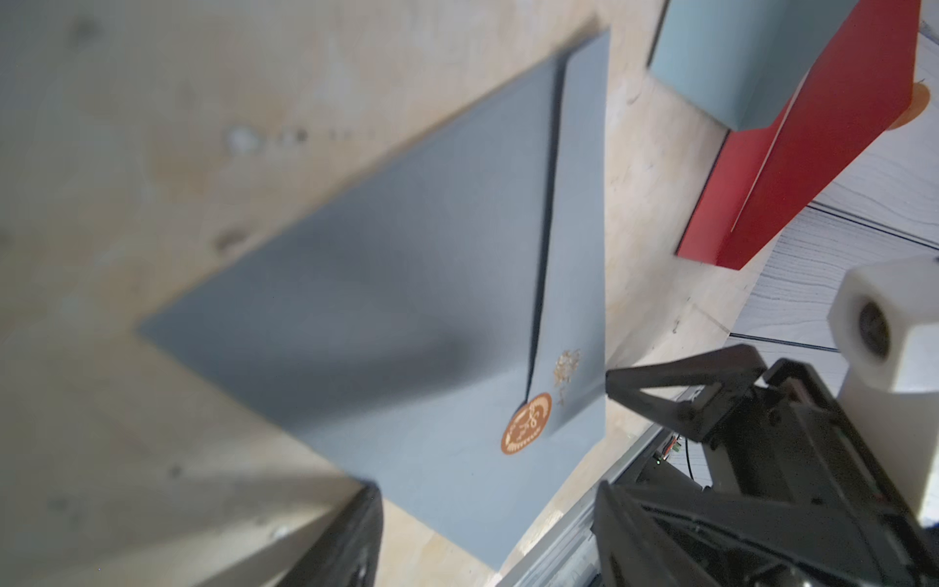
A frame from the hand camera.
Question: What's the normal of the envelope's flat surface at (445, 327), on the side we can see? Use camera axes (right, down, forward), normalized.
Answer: [0.62, 0.40, -0.67]

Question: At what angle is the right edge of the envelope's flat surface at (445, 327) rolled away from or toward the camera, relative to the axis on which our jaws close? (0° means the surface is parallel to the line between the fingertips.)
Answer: Away from the camera by 40°

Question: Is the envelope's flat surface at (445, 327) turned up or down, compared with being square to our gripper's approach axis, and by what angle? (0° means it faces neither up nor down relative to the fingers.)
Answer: Down by 8°

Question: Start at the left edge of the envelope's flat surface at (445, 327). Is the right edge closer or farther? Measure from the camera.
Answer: Farther

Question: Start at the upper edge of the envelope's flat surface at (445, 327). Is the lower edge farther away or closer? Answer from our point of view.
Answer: Farther away

